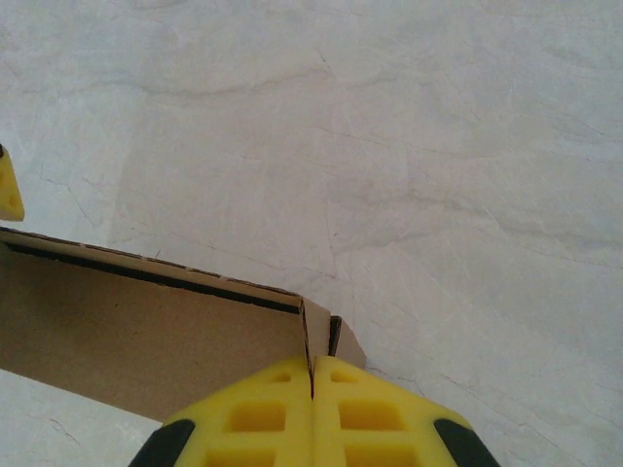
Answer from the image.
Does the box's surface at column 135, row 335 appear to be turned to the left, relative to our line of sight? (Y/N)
Y
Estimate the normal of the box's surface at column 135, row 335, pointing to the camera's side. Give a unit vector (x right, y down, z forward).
x=-0.16, y=-0.06, z=-0.99
